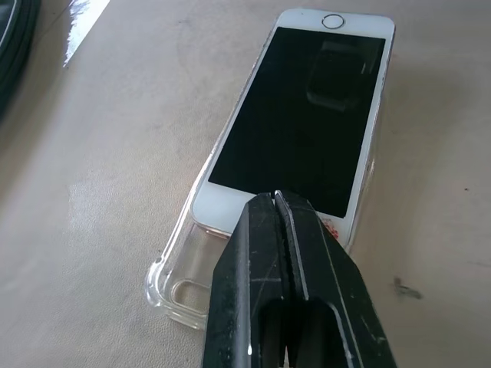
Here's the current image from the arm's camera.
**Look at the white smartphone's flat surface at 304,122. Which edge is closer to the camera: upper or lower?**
The lower edge.

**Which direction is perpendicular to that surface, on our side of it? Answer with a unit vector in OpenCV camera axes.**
(-0.18, -0.41, -0.90)

